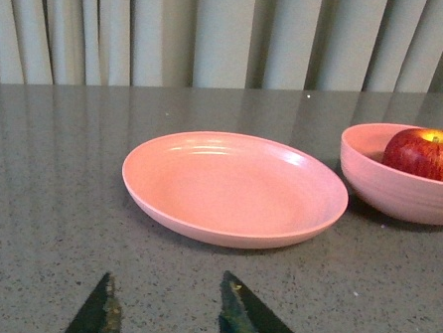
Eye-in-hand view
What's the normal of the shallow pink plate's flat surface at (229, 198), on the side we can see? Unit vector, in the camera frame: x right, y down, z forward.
x=0.12, y=-0.88, z=-0.46

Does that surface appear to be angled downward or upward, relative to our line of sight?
Upward

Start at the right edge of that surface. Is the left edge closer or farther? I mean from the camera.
Closer

